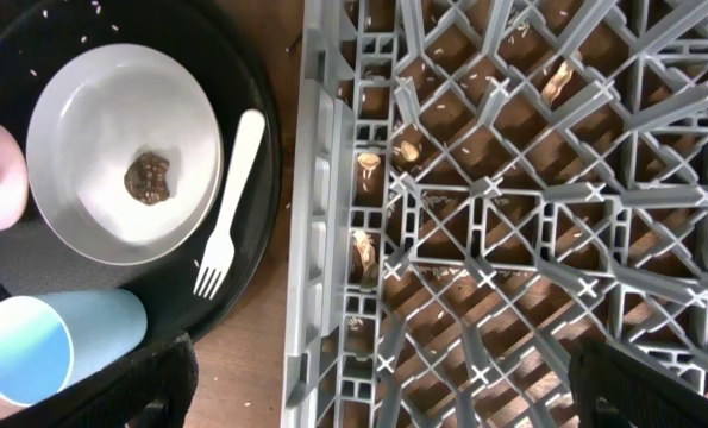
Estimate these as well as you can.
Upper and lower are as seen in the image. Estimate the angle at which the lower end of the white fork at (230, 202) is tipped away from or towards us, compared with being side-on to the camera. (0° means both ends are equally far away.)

8 deg away

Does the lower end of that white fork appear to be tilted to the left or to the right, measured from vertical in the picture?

left

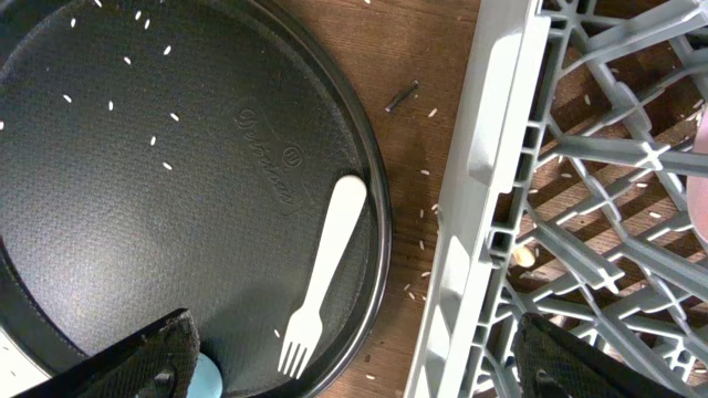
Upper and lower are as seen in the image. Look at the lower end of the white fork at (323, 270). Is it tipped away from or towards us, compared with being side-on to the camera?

away

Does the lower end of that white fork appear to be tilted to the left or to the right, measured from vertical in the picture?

left

